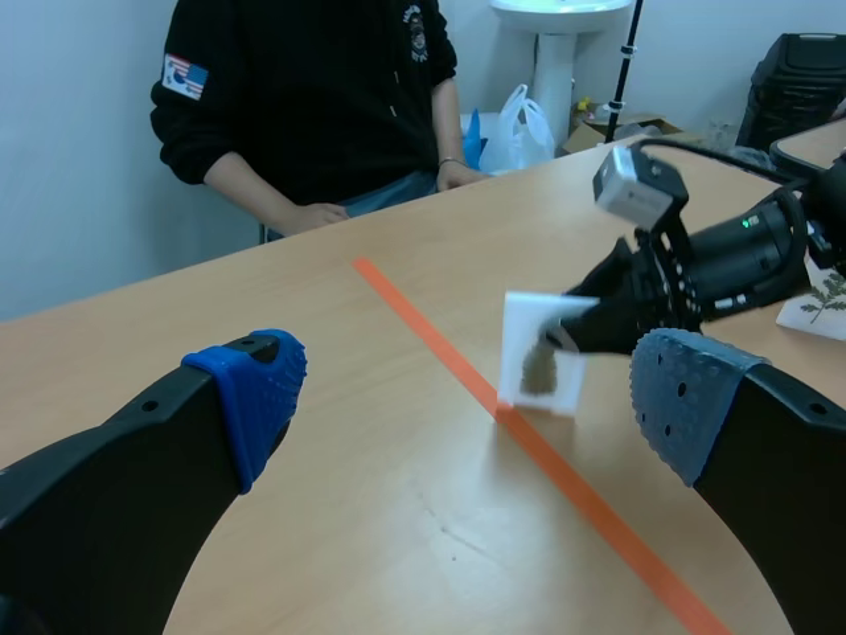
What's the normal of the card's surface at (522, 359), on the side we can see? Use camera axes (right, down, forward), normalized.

x=-0.06, y=0.59, z=-0.80

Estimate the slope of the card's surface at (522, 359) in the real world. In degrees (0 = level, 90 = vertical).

87 degrees.

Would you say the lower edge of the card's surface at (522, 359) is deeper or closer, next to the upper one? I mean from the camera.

Deeper.

